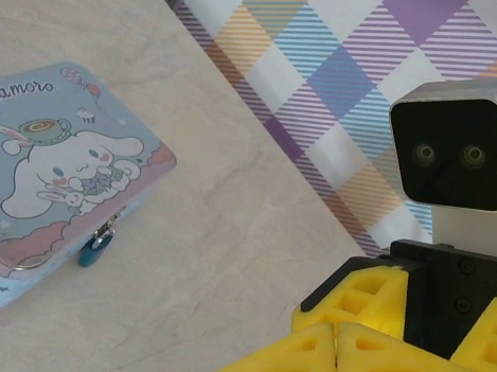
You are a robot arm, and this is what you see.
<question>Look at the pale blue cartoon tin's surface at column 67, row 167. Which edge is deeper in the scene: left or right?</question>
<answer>The right edge</answer>
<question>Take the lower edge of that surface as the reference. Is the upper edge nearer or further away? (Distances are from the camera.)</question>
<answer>Further away</answer>
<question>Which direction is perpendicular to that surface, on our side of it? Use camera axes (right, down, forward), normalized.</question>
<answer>x=0.58, y=-0.55, z=-0.60</answer>
